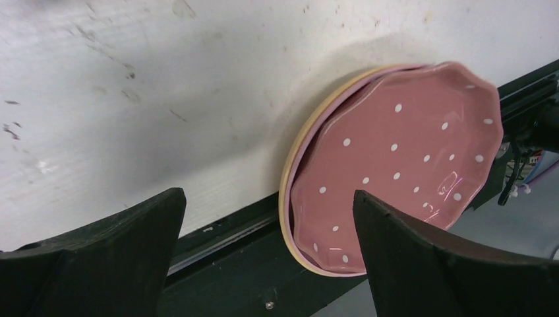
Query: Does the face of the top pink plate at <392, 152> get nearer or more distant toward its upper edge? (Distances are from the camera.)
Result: nearer
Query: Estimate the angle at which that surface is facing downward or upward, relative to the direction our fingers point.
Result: 20 deg up
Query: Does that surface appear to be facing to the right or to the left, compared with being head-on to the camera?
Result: right
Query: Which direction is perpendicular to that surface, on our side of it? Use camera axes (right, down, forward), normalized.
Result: [0.30, 0.48, -0.83]
